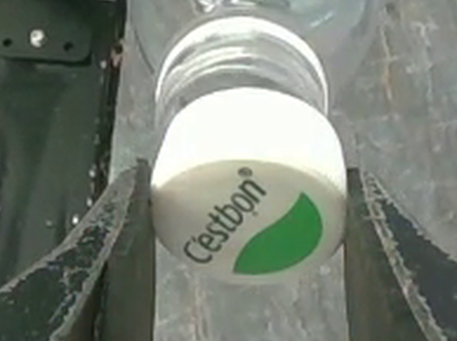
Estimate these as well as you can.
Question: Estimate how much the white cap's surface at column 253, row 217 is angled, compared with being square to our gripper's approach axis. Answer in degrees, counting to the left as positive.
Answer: 1

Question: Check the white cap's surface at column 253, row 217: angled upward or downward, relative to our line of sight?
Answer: downward

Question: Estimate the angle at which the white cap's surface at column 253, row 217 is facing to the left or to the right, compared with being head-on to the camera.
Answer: 2 degrees to the left

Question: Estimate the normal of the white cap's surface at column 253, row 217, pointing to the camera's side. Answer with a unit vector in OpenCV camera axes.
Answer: [-0.05, 0.66, -0.75]

